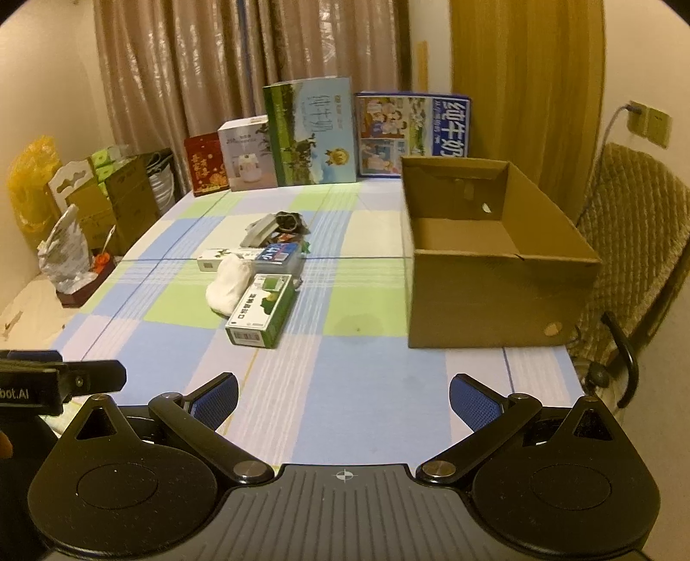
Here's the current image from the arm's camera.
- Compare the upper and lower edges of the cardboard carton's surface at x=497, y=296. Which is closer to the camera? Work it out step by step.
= Normal (right, down, forward): (-0.11, 0.59, -0.80)
Result: Upper.
